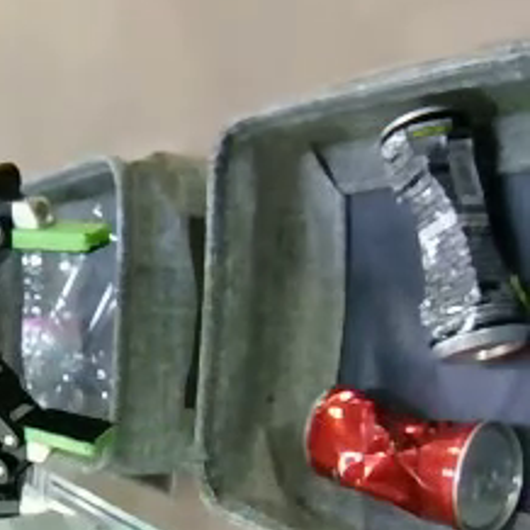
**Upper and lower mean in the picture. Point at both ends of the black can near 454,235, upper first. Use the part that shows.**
419,108 and 480,364

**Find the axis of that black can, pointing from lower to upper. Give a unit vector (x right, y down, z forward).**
x=-0.22, y=-0.97, z=0.09

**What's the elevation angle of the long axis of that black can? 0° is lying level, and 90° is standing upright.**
11 degrees.

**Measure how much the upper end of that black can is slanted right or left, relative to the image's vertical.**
13 degrees left.

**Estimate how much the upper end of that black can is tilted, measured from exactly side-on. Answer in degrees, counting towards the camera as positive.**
-4

